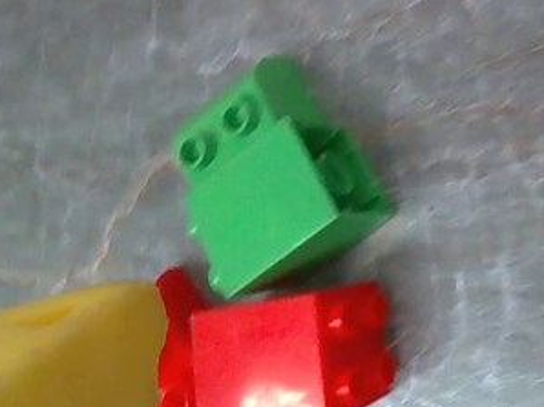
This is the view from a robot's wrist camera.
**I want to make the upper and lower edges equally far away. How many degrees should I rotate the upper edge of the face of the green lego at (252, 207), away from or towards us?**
0 degrees.

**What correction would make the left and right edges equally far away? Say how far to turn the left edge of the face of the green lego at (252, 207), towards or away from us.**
Turn it towards us by 37 degrees.

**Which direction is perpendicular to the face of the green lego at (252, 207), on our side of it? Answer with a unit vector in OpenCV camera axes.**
x=-0.59, y=0.00, z=-0.81

